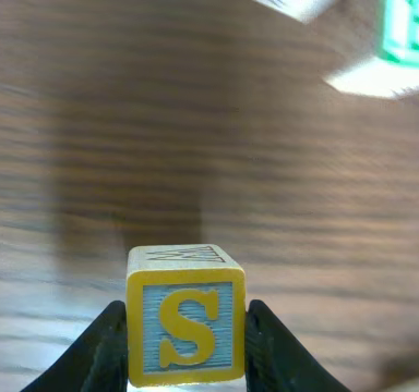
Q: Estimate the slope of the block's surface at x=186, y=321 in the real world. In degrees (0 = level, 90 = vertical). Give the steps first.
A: Normal (right, down, forward): x=0.18, y=-0.12, z=-0.98
Up: x=0.25, y=0.05, z=-0.97
Result: 11 degrees.
